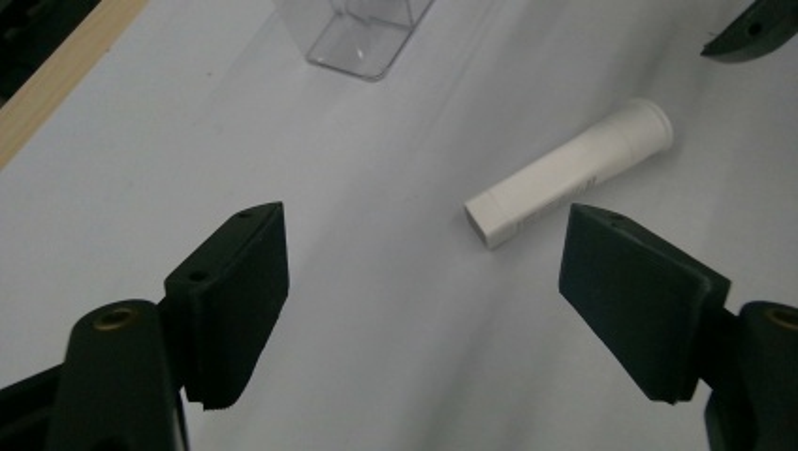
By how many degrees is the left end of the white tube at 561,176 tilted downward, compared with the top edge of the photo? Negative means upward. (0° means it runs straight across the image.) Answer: 31
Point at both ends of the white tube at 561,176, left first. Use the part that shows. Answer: 474,228 and 665,115
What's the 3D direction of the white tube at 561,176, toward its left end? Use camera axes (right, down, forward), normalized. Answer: (-0.85, 0.52, 0.06)
